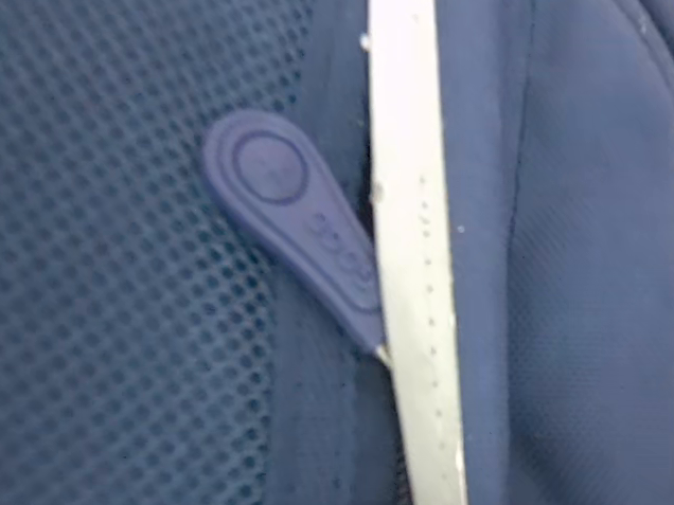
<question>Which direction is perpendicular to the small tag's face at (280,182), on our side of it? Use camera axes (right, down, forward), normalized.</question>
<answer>[0.12, -0.42, -0.90]</answer>
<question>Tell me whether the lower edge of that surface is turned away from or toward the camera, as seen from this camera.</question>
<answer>toward</answer>
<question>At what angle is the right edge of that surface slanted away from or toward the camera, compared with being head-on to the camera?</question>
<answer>4 degrees away</answer>
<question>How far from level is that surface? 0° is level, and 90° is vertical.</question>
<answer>22 degrees</answer>
